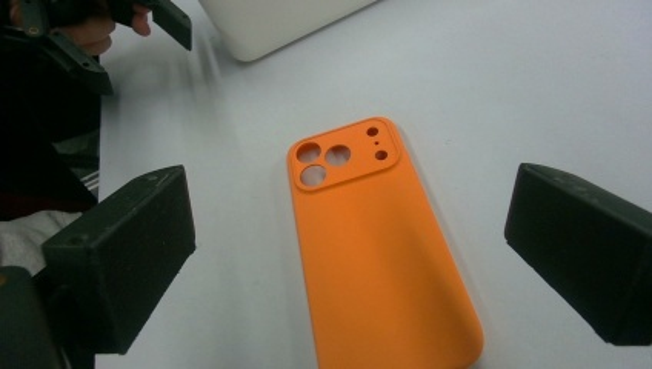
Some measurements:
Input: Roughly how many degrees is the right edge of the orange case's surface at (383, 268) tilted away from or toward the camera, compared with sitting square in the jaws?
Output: Toward by 15 deg.
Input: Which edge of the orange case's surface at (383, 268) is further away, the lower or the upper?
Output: Upper.
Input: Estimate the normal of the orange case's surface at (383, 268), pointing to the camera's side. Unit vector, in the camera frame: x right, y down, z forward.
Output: [-0.24, -0.52, -0.82]
